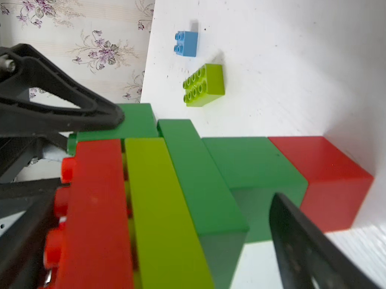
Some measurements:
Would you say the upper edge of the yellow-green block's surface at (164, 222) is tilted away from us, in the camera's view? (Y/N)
Y
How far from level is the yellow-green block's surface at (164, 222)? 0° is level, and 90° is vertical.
87°
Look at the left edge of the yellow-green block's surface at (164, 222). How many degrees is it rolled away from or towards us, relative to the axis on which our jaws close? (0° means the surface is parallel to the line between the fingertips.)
5° towards
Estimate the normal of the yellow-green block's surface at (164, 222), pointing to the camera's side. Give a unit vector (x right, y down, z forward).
(0.15, -0.81, -0.57)
